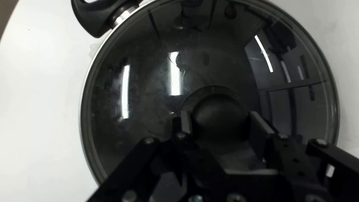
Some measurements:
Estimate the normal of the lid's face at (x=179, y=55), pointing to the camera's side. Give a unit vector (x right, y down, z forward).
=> [0.03, 0.03, -1.00]
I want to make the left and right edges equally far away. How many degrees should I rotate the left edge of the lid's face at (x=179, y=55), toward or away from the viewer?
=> turn it away from the viewer by 1 degree
